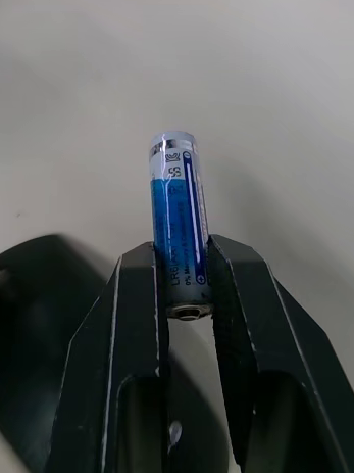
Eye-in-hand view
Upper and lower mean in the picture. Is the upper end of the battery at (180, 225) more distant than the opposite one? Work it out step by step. Ends: upper (171, 131); lower (188, 319)
Axis, lower to upper (right, down, forward): [-0.07, -0.86, 0.51]
Result: Yes
